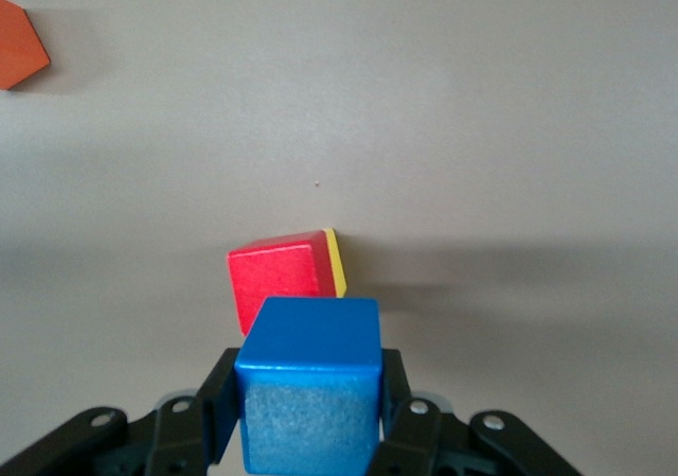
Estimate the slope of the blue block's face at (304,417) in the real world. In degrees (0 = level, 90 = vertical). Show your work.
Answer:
Normal (right, down, forward): x=-0.07, y=0.27, z=-0.96
Up: x=-0.13, y=0.15, z=-0.98
Result: 8 degrees.
